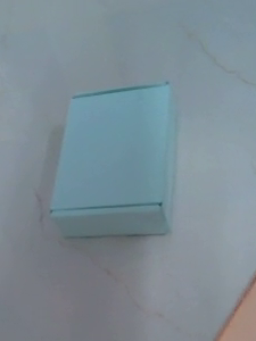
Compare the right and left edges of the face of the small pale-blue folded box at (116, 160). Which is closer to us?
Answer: Right
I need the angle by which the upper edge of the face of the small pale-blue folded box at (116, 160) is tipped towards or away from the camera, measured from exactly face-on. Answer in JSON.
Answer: {"direction": "away", "degrees": 40}
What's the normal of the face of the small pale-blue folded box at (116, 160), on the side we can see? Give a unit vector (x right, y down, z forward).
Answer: x=-0.19, y=-0.62, z=-0.76
